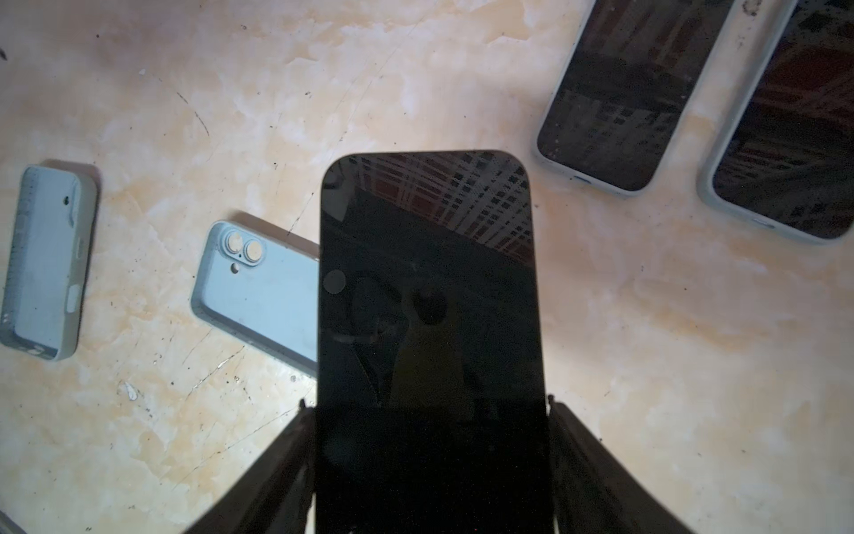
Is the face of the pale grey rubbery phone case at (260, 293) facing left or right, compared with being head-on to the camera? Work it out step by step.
Normal (right, down, forward): [-0.17, -0.01, -0.99]
Result: Left
